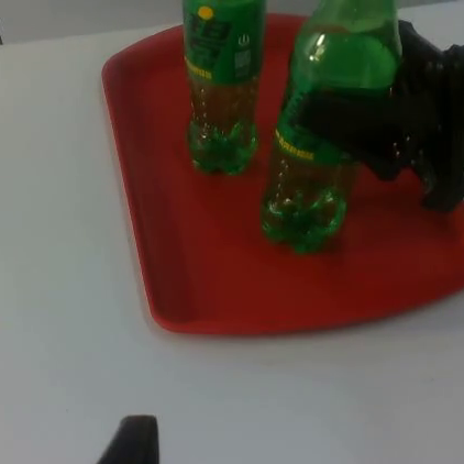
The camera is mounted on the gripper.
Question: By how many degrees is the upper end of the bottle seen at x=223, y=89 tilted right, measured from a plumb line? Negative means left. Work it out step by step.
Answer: Ends: upper x=224, y=0; lower x=221, y=173
Axis, lower to upper (right, down, forward): x=0.02, y=-0.61, z=-0.79
Up: x=0.02, y=-0.68, z=-0.73
Result: 0

